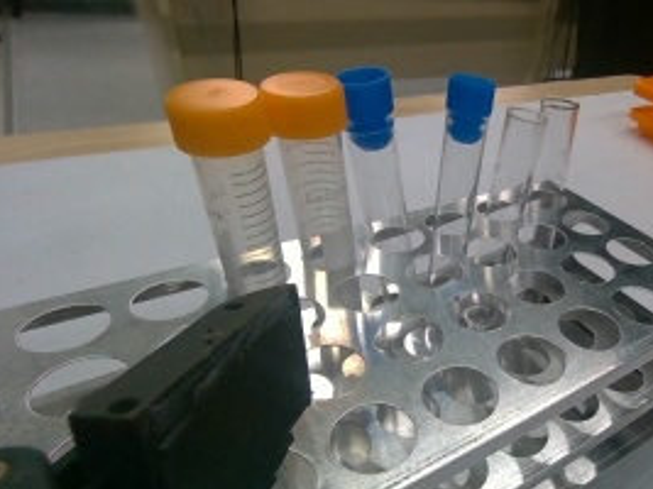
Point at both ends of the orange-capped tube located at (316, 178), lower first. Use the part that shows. (332, 275) and (298, 73)
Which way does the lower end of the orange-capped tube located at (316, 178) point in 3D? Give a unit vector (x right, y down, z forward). [0.12, 0.83, 0.55]
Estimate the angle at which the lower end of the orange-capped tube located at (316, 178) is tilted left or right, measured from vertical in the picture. right by 10 degrees
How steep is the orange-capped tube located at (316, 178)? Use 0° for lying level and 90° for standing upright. 86 degrees
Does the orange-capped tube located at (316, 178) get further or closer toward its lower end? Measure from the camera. further
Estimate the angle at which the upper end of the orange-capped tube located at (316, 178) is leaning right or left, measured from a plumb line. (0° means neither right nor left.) left by 4 degrees
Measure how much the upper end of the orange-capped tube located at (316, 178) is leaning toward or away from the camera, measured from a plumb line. toward by 1 degree
